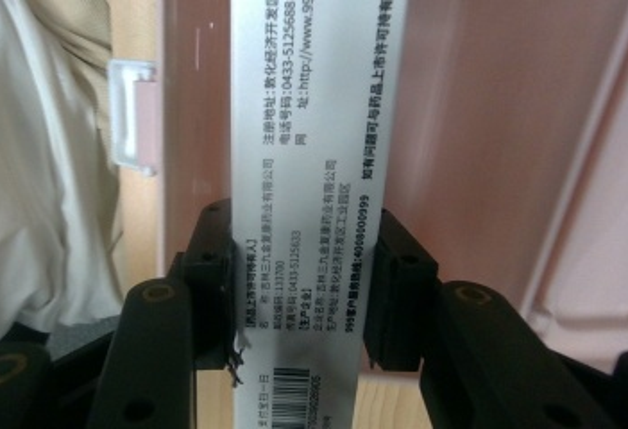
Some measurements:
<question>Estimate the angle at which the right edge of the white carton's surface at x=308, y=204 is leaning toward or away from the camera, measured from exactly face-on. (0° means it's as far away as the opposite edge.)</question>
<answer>6 deg away</answer>
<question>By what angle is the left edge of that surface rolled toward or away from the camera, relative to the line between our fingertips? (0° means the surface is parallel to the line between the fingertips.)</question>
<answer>2 deg away</answer>
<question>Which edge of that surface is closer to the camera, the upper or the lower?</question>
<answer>upper</answer>
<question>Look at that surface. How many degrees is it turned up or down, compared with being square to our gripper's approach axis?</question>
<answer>2 deg down</answer>
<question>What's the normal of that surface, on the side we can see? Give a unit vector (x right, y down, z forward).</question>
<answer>x=0.11, y=0.32, z=-0.94</answer>
